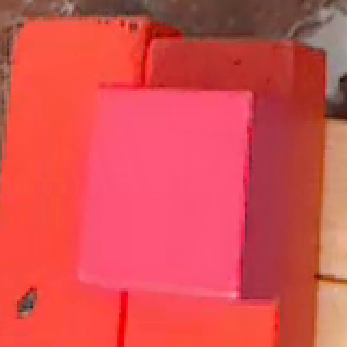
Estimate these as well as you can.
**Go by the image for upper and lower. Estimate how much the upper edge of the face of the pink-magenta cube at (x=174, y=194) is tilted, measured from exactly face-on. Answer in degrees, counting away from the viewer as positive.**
3

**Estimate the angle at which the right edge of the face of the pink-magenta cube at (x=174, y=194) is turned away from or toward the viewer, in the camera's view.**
30 deg toward the viewer

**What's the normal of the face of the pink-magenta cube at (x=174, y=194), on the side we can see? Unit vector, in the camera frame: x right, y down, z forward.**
(-0.50, -0.06, -0.86)

